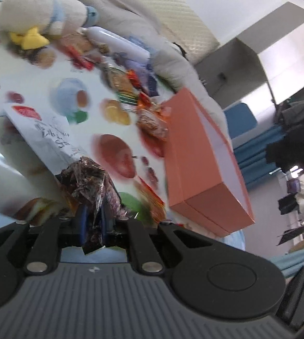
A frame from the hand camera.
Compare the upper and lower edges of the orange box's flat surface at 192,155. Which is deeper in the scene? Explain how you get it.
Normal (right, down, forward): [-0.64, -0.45, -0.63]
Result: The upper edge.

